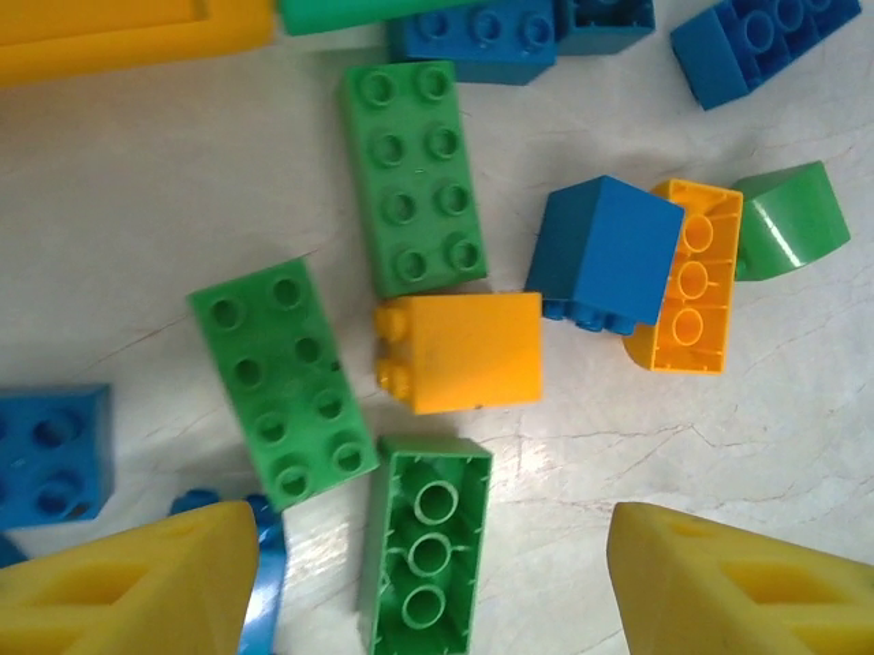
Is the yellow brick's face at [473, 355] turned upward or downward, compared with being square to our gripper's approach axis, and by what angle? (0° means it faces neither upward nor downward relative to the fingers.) 22° up
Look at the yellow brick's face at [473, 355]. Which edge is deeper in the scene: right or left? right
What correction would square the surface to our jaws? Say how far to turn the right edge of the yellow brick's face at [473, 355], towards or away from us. turn it 18° towards us
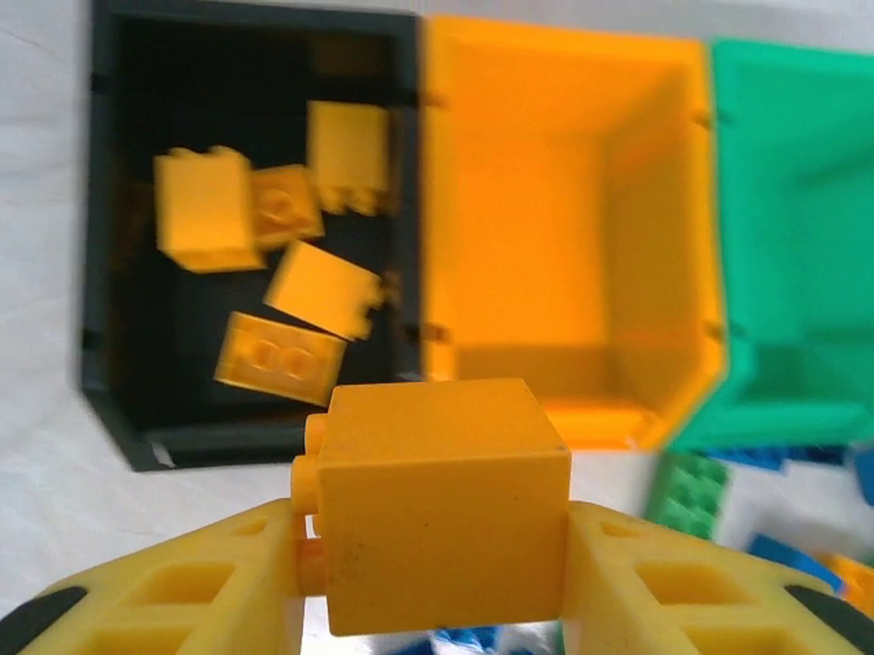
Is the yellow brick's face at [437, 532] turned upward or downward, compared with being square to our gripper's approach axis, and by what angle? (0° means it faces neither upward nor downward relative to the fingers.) 10° up
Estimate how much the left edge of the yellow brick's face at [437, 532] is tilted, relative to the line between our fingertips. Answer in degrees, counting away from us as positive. -4
